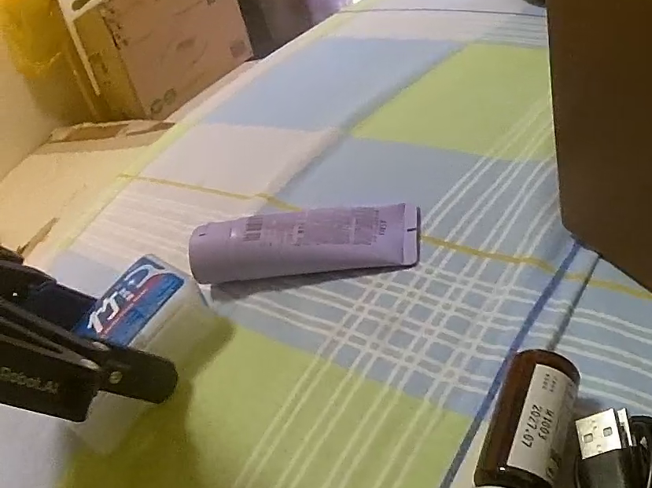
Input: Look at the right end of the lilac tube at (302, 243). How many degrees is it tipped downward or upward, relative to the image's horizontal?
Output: upward by 5°
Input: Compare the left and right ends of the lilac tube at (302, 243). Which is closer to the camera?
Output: the right end
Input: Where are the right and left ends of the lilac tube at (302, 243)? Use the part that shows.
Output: (418, 235) and (189, 256)
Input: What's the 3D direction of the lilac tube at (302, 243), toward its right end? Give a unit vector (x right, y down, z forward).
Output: [0.99, -0.05, -0.14]
